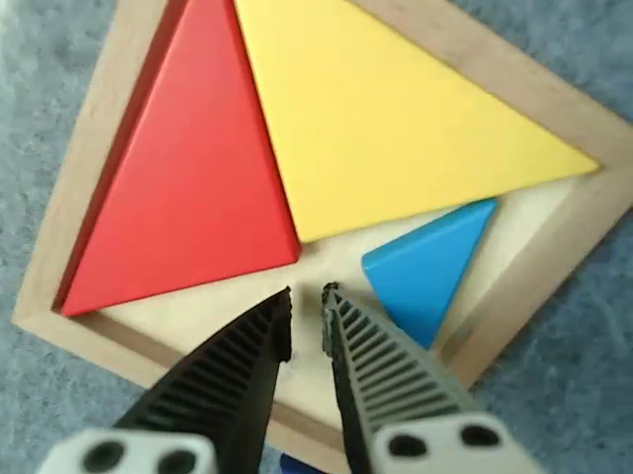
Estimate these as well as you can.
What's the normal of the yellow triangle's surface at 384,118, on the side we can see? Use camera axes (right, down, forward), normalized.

(-0.08, 0.33, -0.94)

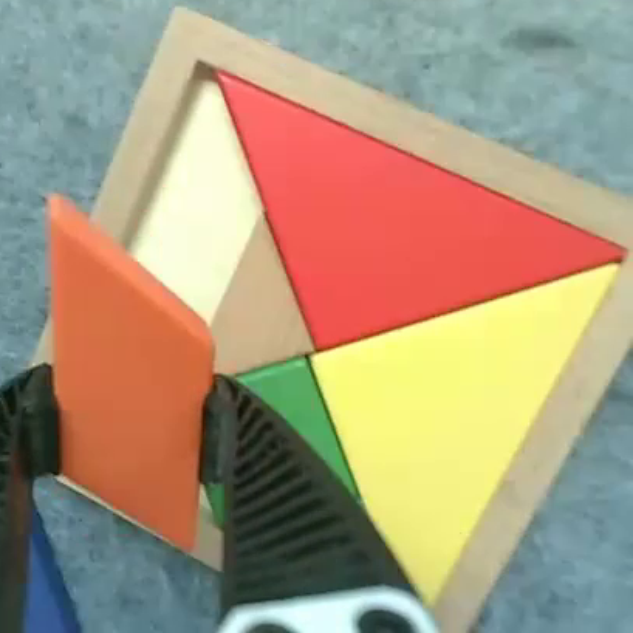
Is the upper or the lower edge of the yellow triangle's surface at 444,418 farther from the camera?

Lower

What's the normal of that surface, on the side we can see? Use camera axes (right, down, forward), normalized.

(0.00, 0.16, -0.99)

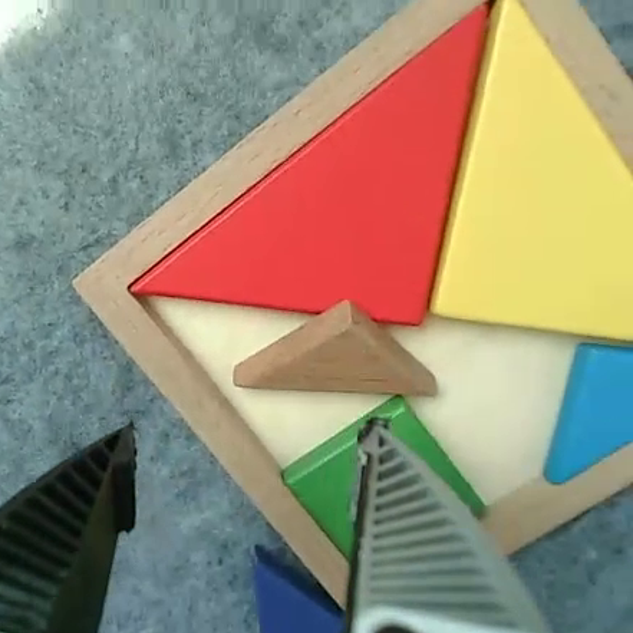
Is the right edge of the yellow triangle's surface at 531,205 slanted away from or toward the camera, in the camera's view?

Away

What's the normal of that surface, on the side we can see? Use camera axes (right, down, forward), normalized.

(0.10, 0.19, -0.98)

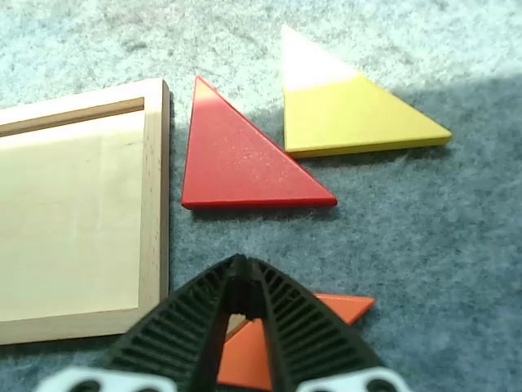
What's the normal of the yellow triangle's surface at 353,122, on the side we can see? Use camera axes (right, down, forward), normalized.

(-0.24, -0.35, -0.91)

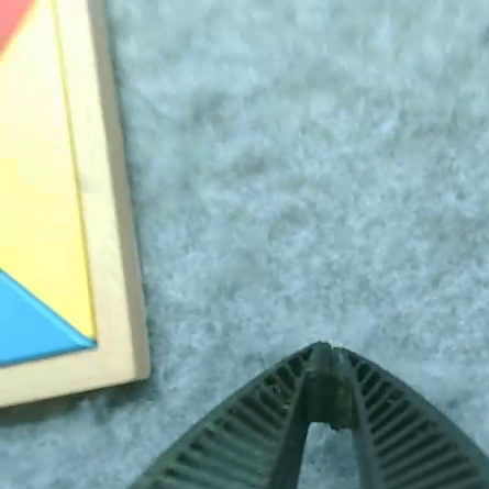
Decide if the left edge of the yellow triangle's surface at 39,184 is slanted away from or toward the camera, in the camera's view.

Away

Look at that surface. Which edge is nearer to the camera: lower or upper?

Lower

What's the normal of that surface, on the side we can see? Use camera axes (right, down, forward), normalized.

(-0.31, -0.16, -0.94)

